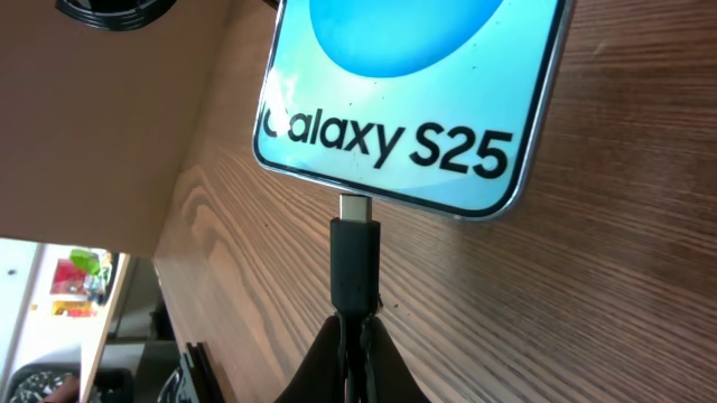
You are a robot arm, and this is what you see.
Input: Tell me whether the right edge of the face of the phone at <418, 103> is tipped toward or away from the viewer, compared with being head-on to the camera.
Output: Toward the viewer.
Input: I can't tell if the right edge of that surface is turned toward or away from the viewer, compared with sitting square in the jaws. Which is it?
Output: Toward the viewer.
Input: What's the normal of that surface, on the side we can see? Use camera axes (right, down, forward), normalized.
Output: x=-0.52, y=-0.07, z=-0.85
